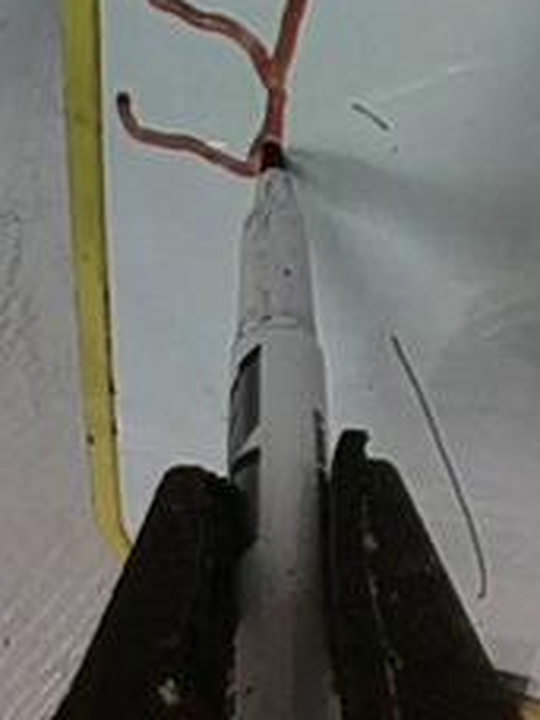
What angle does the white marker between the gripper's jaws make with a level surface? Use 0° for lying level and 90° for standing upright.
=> 36 degrees
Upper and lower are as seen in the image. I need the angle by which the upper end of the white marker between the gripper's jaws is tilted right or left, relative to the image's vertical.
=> left by 1 degree
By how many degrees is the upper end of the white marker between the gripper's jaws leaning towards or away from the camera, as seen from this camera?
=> away by 52 degrees
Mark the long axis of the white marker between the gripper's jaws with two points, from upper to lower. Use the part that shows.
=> (276,146) and (284,719)
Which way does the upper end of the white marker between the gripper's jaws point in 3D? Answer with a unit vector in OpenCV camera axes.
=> x=0.00, y=-0.63, z=0.78
